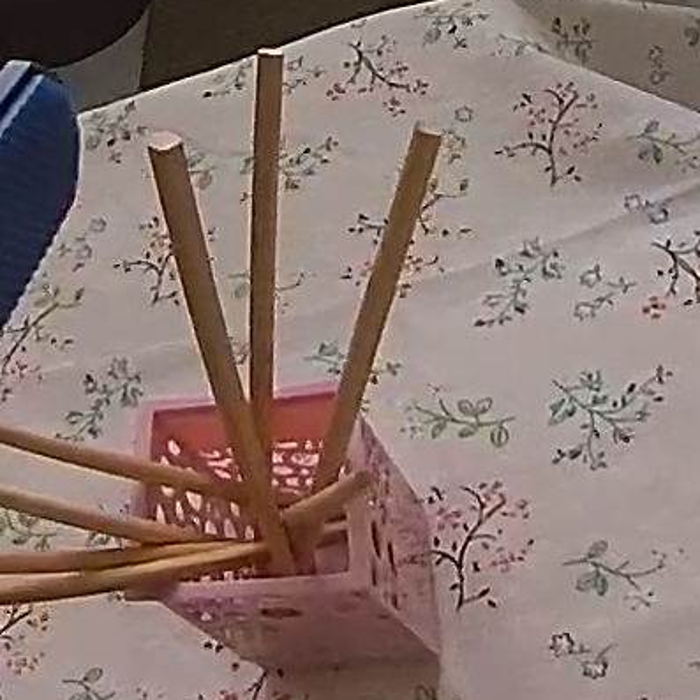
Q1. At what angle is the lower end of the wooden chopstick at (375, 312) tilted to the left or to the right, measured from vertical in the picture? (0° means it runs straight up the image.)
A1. 17 degrees to the left

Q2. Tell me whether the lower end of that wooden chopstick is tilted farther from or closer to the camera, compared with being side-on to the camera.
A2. Farther from the camera

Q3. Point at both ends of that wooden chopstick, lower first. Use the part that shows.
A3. (320, 492) and (429, 128)

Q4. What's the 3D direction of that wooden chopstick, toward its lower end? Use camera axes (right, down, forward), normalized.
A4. x=-0.22, y=0.77, z=0.60

